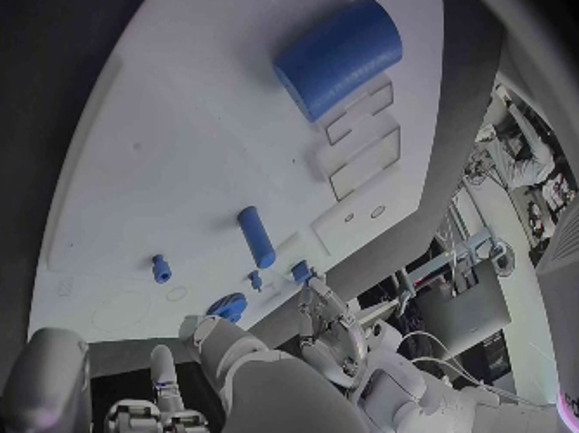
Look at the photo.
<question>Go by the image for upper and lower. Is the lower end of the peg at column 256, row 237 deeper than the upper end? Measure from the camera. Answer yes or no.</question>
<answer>no</answer>
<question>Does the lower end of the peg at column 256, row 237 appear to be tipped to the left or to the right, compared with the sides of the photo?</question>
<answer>right</answer>
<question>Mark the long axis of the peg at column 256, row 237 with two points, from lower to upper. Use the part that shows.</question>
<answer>column 268, row 266 and column 244, row 208</answer>
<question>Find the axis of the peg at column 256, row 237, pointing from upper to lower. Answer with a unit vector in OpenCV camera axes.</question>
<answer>(0.45, 0.78, -0.44)</answer>
